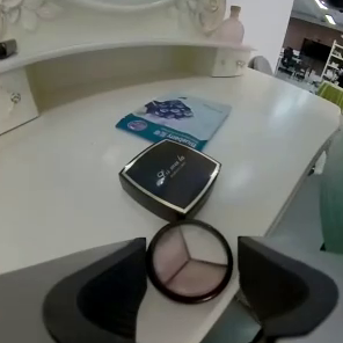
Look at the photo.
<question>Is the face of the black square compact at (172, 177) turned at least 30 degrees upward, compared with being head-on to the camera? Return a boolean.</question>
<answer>true</answer>
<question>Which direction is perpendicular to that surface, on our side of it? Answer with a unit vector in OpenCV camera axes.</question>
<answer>(0.03, -0.67, -0.75)</answer>
